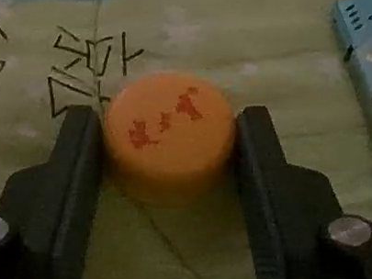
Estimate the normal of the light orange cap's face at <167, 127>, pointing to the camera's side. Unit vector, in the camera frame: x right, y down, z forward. (0.01, -0.50, -0.87)
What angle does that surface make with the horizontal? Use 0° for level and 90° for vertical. 6°
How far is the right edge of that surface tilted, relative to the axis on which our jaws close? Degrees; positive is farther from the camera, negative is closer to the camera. -1
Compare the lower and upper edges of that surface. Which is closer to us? The lower edge
